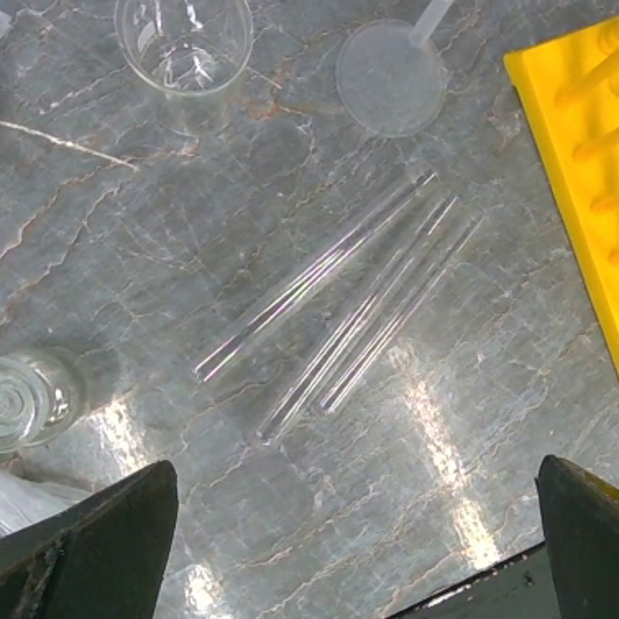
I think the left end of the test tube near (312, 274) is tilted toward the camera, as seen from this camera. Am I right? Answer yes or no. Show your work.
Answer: Ends: left (196, 377); right (430, 168)
Axis, right to left (right, down, forward): x=-0.74, y=0.66, z=-0.13
Result: Yes.
